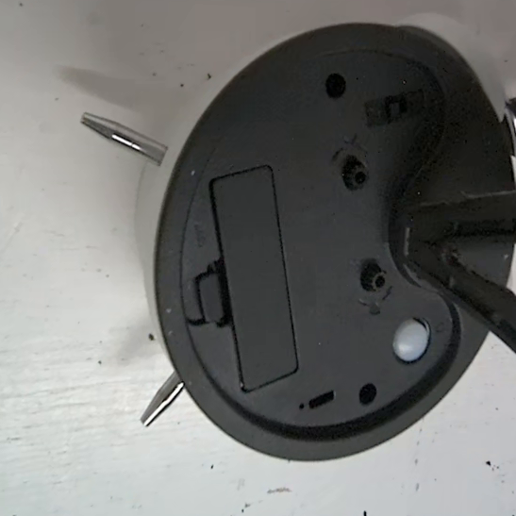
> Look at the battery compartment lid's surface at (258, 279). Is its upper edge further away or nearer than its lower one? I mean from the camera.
Nearer.
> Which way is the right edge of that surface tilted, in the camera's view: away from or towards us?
Away from us.
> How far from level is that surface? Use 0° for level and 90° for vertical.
0°.
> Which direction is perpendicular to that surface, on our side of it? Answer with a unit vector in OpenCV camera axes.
(0.41, 0.25, -0.88)
